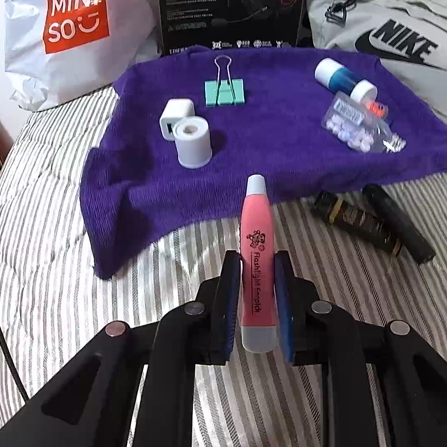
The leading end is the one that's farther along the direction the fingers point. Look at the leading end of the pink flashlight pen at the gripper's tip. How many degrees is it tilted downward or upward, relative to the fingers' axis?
Up by 55 degrees
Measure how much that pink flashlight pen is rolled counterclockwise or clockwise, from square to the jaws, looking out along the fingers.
CCW by 2 degrees
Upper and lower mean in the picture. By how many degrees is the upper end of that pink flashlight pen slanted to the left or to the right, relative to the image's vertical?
Left by 1 degree
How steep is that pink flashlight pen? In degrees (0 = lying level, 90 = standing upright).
17 degrees
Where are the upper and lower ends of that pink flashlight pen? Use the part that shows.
[255, 174] and [259, 352]
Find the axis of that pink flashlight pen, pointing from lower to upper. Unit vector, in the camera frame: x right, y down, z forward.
x=0.01, y=-0.97, z=0.23
